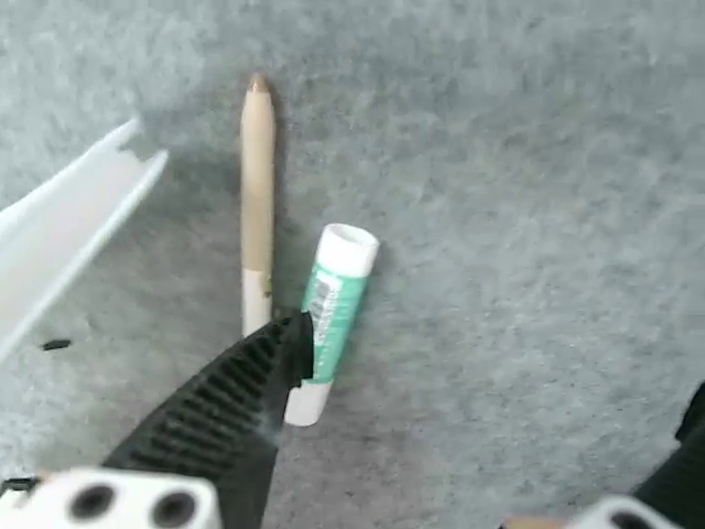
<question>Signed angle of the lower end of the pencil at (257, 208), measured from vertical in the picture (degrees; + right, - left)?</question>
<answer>1</answer>
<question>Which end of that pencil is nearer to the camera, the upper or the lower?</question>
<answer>upper</answer>
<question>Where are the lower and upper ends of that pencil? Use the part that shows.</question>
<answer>(258, 335) and (255, 74)</answer>
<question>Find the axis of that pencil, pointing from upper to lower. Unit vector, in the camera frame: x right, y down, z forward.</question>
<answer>x=-0.05, y=0.94, z=0.33</answer>
